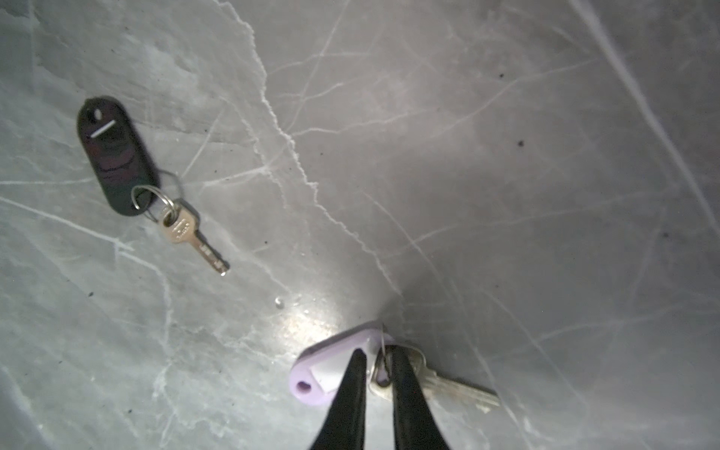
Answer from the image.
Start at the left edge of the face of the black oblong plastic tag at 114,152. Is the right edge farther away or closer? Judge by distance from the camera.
closer
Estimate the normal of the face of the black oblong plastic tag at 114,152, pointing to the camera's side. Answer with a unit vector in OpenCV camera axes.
[-0.16, 0.07, -0.99]
